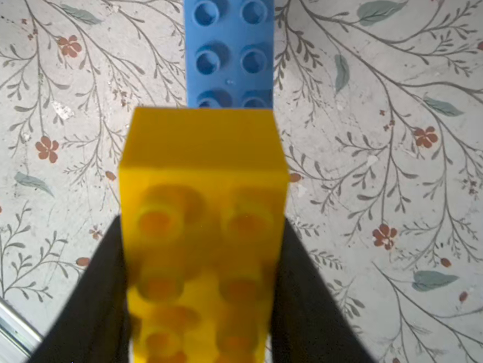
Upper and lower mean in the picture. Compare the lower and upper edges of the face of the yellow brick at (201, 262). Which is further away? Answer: The lower edge
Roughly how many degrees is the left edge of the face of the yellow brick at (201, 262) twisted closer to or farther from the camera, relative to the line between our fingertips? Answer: 2 deg closer to the camera
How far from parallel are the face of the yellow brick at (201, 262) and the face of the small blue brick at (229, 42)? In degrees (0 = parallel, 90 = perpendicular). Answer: 0 deg
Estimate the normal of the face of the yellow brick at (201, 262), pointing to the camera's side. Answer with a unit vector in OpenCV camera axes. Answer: x=0.12, y=0.53, z=-0.84
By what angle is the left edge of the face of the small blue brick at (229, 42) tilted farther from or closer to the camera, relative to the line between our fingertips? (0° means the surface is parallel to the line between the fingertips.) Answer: 2 deg closer to the camera
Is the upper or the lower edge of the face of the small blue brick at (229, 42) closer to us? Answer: The upper edge
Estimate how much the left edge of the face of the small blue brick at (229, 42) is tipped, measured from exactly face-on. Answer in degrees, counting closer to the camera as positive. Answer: 6
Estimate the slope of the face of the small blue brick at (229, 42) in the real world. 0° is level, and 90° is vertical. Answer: 3 deg
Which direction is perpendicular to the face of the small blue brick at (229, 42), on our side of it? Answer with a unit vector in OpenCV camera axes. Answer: x=0.12, y=0.53, z=-0.84
